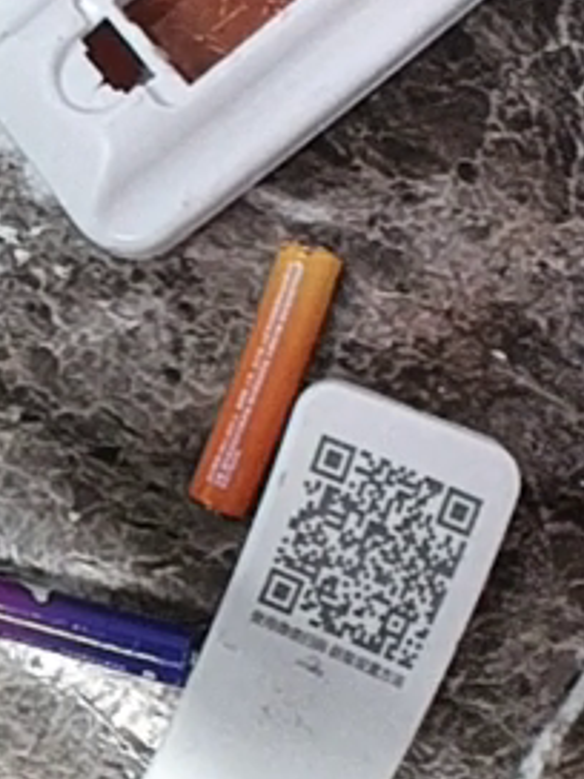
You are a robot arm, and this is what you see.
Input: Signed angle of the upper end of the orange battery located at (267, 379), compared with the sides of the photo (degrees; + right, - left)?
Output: 21
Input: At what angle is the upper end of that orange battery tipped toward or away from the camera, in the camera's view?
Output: 2 degrees toward
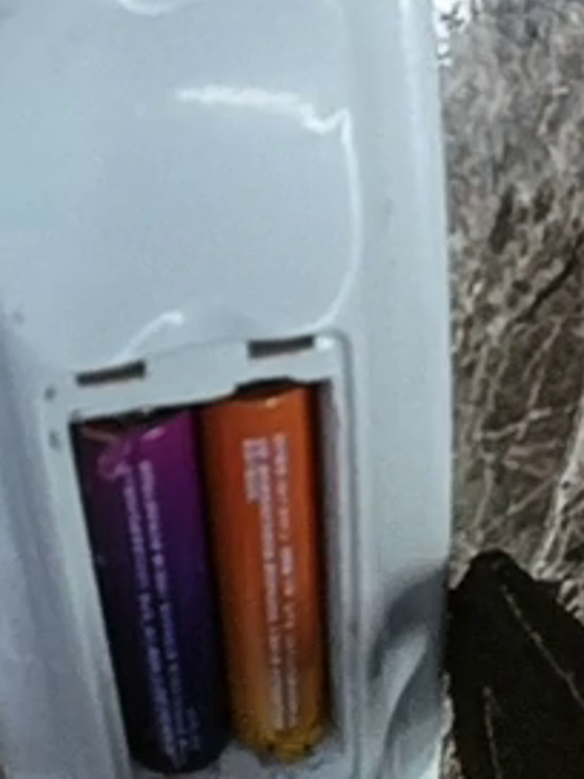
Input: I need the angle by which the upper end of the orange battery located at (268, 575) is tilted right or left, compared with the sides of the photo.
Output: 6 degrees left
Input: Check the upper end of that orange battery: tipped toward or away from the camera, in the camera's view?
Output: toward
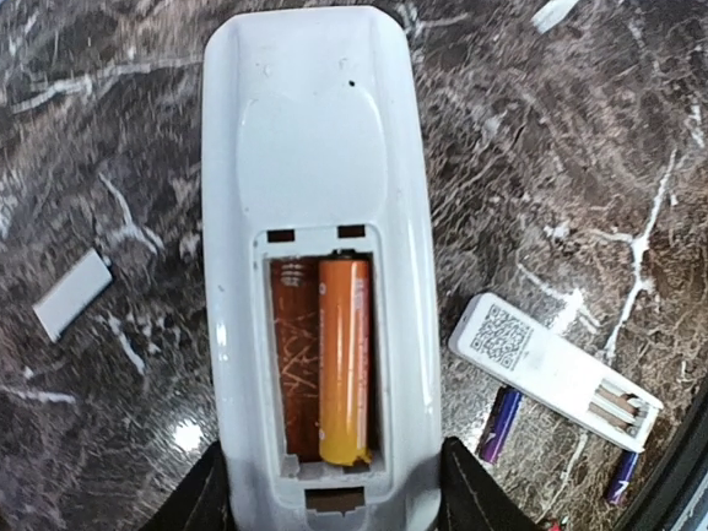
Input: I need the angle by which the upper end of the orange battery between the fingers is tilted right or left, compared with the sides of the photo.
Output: 2 degrees right
